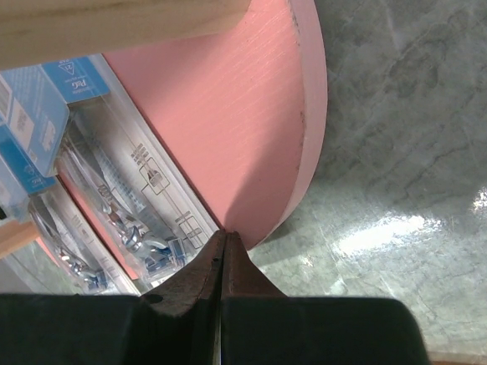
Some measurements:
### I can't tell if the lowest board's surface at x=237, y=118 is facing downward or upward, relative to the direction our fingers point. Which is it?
up

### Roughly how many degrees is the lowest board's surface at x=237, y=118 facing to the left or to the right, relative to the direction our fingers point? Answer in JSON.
{"direction": "left", "degrees": 37}

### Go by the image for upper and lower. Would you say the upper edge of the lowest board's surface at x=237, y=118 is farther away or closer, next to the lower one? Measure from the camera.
closer

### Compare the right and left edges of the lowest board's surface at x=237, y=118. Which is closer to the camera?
right

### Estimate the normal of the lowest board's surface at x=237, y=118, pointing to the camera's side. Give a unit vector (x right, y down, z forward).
(-0.59, 0.41, -0.70)

